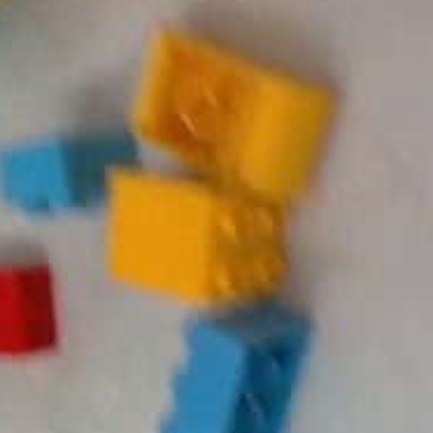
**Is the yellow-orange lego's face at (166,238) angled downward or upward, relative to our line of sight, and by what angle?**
Down by 9°.

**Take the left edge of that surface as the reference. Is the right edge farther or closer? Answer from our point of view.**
Closer.

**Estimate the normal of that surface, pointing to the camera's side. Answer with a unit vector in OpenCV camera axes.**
(-0.65, 0.10, -0.75)

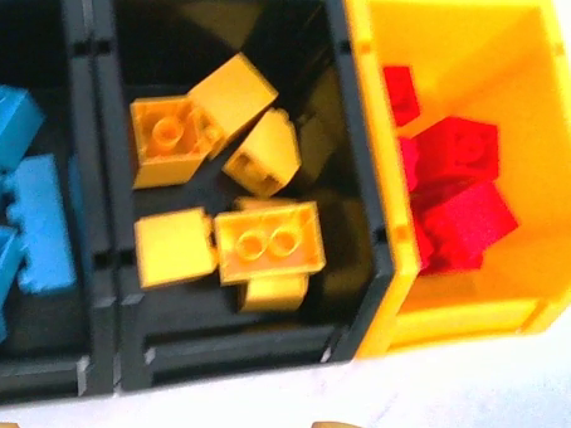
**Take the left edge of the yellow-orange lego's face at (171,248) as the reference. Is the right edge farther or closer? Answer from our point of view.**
Farther.

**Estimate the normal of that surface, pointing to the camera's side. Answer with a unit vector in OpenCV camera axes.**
(0.40, -0.26, -0.88)

